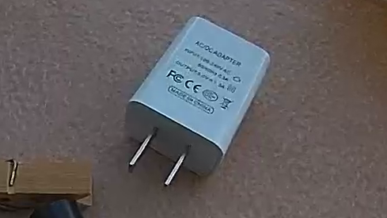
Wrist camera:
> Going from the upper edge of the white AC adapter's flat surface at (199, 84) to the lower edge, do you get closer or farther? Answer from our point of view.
Closer
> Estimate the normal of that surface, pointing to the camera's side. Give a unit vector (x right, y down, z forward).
[0.22, -0.53, -0.82]
